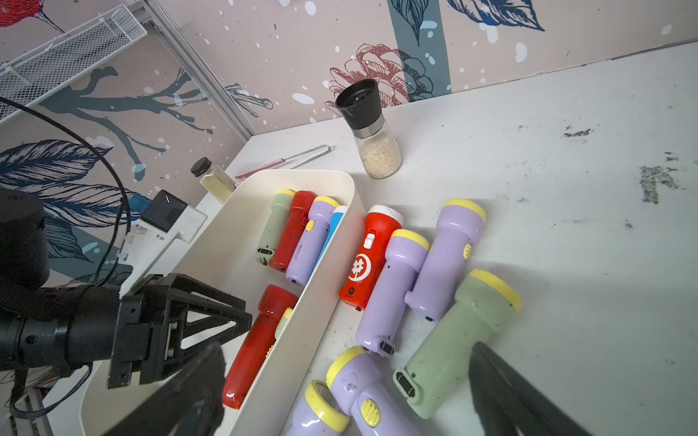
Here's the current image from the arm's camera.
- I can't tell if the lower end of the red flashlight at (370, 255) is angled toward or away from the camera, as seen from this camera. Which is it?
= toward
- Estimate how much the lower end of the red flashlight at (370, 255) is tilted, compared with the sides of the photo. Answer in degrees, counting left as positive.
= 19
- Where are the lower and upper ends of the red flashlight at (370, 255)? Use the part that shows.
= (352, 307) and (386, 206)
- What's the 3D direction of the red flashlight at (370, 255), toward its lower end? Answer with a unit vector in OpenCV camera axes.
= (-0.36, 0.87, -0.34)
